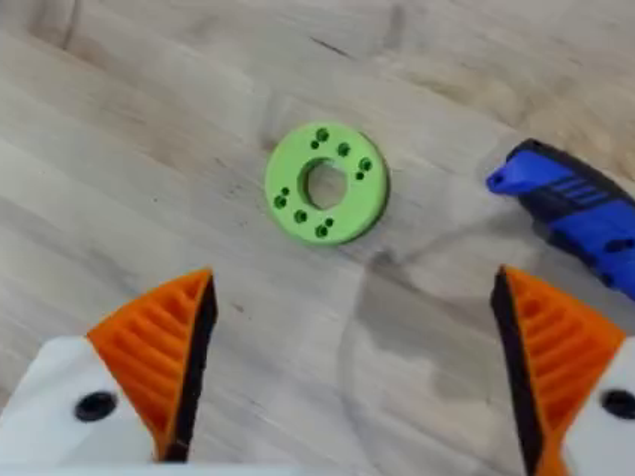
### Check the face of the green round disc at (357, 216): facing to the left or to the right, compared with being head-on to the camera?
left

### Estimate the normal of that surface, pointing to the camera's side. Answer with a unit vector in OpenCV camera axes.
[-0.27, 0.02, -0.96]

